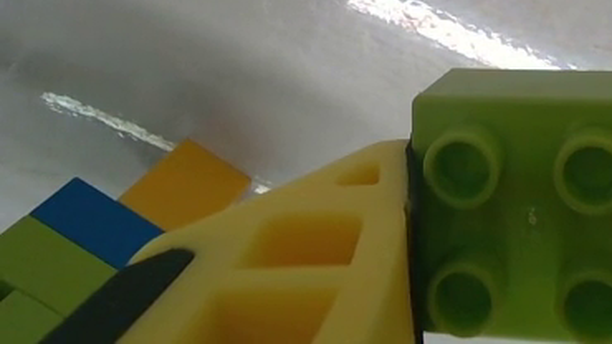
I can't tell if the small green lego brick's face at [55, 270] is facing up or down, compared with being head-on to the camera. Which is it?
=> up
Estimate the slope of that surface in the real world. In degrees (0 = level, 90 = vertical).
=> 83 degrees
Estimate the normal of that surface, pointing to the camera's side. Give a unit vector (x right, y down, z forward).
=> [0.30, -0.55, -0.78]
